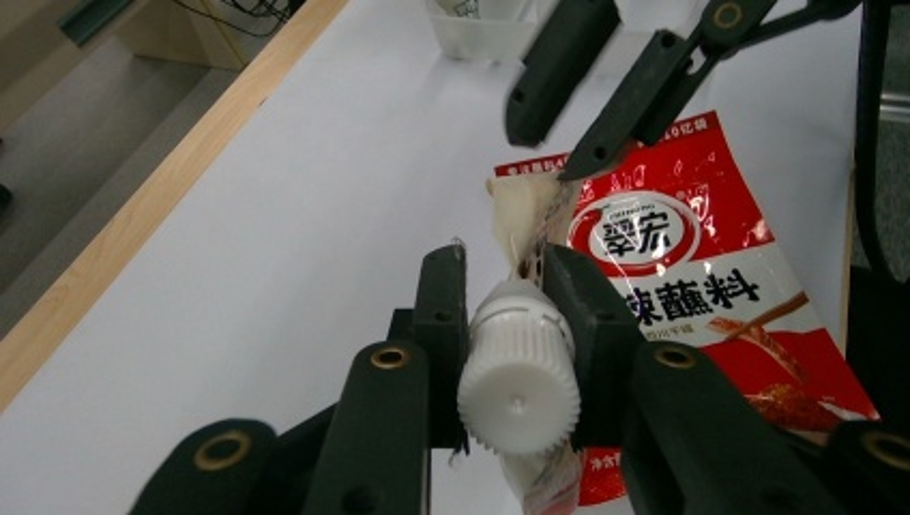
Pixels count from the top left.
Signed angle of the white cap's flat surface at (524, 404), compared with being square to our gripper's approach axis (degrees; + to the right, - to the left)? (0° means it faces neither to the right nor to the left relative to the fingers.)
-6
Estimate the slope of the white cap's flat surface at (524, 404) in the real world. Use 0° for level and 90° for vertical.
47°
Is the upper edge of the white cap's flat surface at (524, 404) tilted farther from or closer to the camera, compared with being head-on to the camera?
Closer to the camera
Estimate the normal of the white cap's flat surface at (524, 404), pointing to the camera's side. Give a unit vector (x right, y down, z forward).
x=-0.11, y=0.27, z=-0.96
